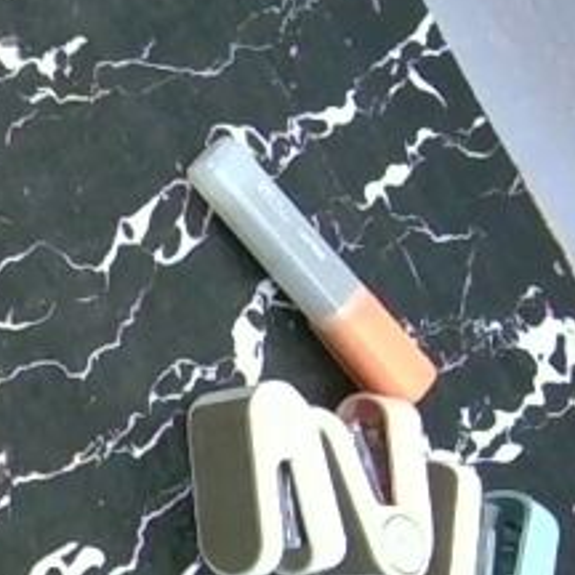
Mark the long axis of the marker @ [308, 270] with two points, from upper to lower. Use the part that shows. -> [206, 148] and [416, 400]
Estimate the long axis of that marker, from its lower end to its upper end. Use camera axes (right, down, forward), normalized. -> x=-0.56, y=-0.79, z=-0.25
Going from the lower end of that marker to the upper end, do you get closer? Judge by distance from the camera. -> yes
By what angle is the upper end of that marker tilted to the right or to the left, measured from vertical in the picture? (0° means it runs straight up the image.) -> left by 40°
